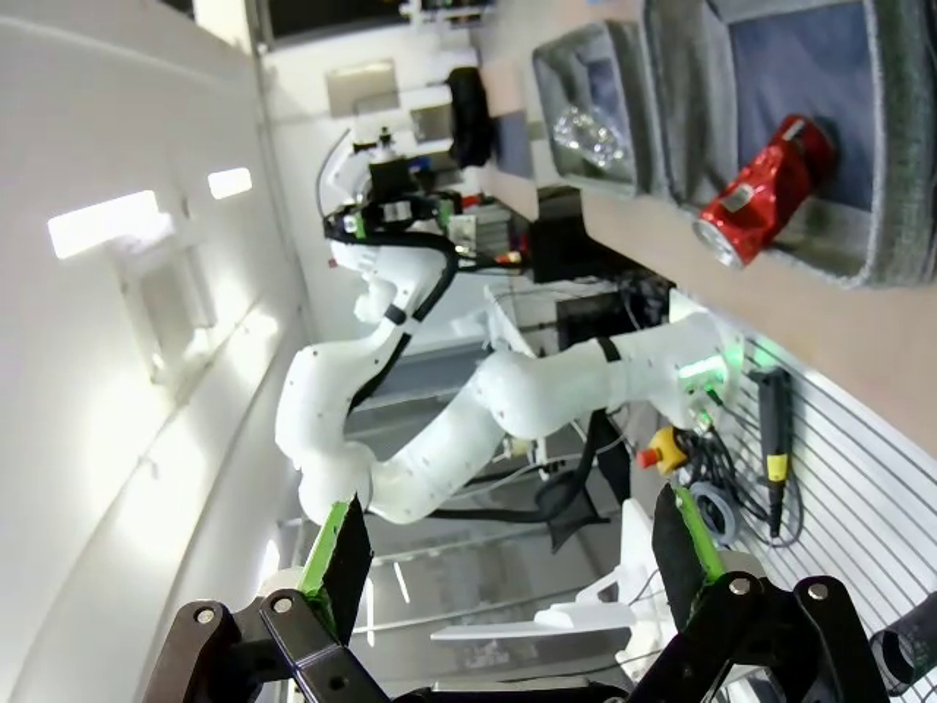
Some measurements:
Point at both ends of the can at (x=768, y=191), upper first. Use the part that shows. (x=822, y=129) and (x=712, y=253)
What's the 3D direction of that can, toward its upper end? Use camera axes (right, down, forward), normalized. x=0.68, y=-0.71, z=-0.22
